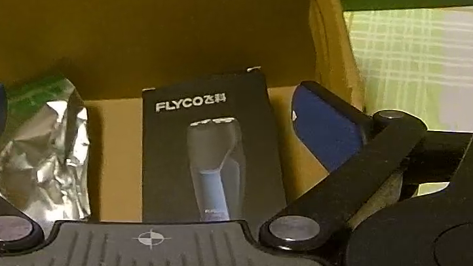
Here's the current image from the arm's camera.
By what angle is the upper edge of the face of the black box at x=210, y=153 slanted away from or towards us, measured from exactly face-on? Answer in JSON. {"direction": "away", "degrees": 27}
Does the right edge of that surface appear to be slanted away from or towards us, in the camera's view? Towards.
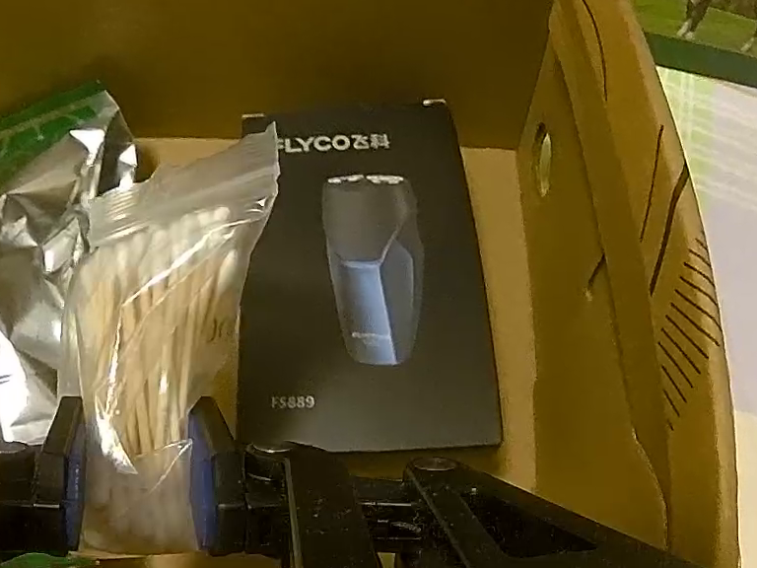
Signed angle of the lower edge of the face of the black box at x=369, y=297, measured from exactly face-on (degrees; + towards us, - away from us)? 27
